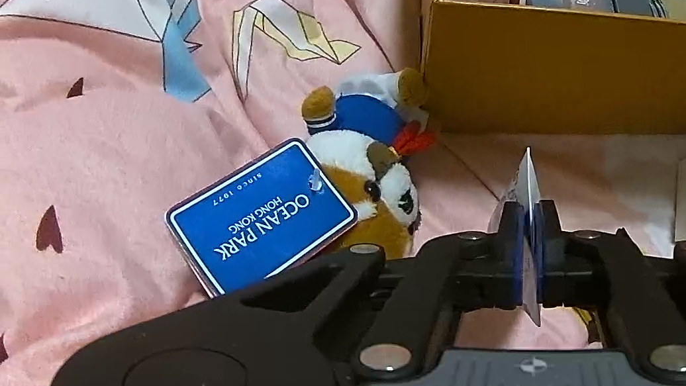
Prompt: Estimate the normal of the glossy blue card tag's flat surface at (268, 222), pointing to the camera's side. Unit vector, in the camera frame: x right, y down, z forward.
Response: [0.19, -0.40, -0.90]

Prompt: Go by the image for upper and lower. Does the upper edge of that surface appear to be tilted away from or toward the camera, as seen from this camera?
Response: Away from the camera

